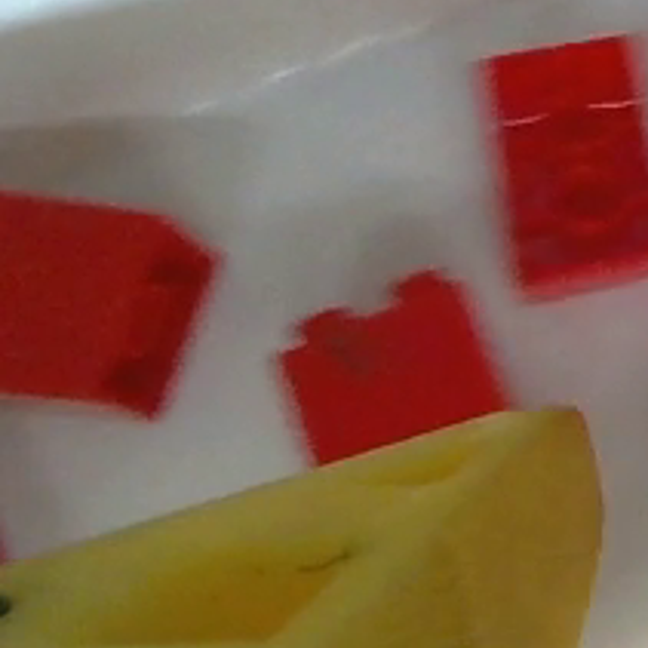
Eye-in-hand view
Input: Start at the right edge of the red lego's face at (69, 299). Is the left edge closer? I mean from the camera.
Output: no
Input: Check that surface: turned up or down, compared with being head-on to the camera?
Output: up
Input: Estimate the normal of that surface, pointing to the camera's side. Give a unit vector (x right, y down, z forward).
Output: x=-0.21, y=-0.21, z=-0.96
